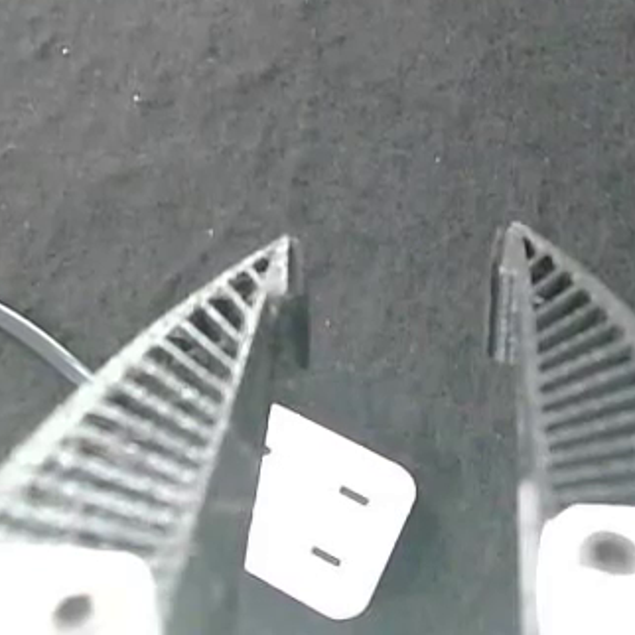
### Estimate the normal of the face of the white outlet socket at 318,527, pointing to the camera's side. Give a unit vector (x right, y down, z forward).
(-0.09, -0.23, -0.97)

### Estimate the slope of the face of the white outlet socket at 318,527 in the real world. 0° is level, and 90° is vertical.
6°.

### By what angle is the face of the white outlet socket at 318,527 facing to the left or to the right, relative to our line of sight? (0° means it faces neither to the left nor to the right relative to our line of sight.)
Left by 5°.

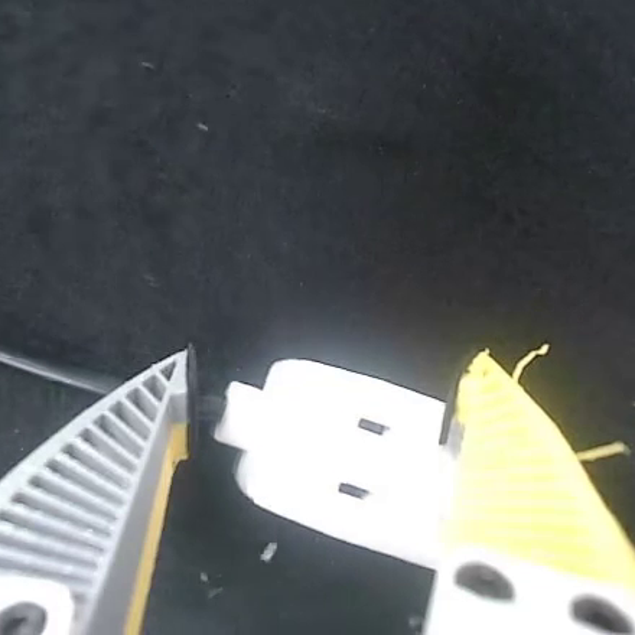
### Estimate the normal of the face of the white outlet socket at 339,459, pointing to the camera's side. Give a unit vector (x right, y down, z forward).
(0.09, -0.16, -0.98)

